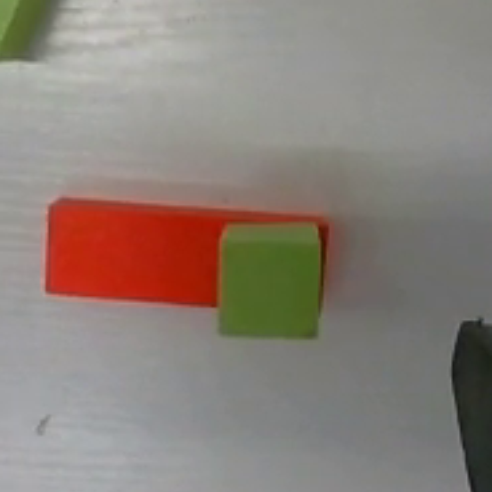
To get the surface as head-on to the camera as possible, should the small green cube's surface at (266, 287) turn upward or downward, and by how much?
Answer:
Turn it upward by 12°
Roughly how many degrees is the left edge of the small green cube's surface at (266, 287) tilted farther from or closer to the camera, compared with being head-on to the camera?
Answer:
Farther from the camera by 3°
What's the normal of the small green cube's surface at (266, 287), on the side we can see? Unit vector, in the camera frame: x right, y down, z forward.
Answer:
(-0.07, 0.16, -0.98)
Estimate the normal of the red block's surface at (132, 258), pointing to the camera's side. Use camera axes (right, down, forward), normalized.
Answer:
(-0.04, 0.15, -0.99)
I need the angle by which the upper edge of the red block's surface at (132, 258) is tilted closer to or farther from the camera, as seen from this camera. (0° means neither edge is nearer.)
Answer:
Closer to the camera by 9°
